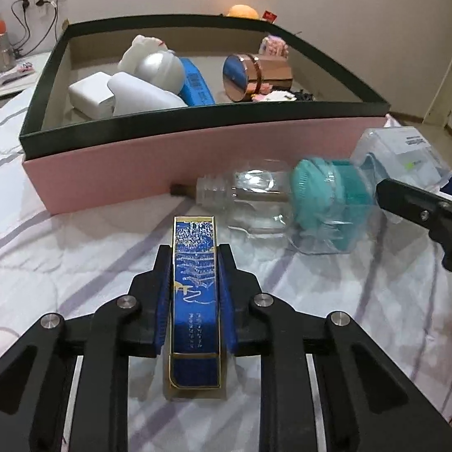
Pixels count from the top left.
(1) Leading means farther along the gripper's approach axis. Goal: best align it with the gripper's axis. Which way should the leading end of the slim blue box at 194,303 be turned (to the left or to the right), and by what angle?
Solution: turn it left by 1 deg
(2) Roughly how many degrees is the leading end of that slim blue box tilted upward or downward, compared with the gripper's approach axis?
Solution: up by 36 deg
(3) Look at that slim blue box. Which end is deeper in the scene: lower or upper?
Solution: upper
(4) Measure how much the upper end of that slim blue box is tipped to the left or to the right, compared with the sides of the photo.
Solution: 0 deg
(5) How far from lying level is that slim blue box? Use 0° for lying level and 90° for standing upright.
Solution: 1 deg
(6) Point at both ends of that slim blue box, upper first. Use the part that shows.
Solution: 194,216 and 194,388
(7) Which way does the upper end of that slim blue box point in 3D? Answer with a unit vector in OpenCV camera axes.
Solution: [-0.07, -0.86, 0.50]
